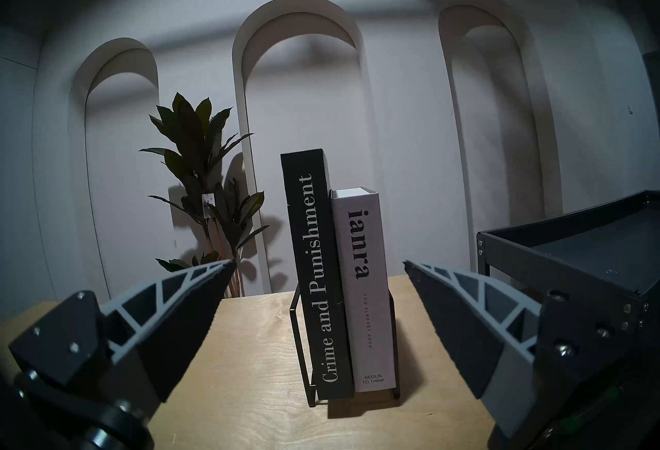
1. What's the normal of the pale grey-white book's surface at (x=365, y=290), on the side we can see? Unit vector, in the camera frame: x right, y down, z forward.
[0.02, 0.19, -0.98]
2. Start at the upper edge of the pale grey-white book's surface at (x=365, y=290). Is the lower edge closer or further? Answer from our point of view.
Further.
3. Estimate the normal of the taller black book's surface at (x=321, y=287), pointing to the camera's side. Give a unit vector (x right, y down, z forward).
[-0.02, 0.19, -0.98]
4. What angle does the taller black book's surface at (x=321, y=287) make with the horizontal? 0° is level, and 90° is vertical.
89°.
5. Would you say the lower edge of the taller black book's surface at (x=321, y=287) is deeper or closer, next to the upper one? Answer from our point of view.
Deeper.
